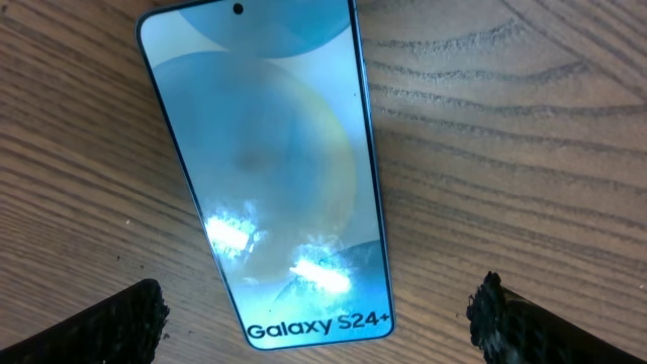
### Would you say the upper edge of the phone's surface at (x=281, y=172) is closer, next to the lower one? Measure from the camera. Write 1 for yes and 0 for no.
1

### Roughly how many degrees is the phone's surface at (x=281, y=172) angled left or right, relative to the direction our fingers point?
1° left

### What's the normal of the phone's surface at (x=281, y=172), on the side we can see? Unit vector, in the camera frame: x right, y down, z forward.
x=-0.02, y=0.38, z=-0.92

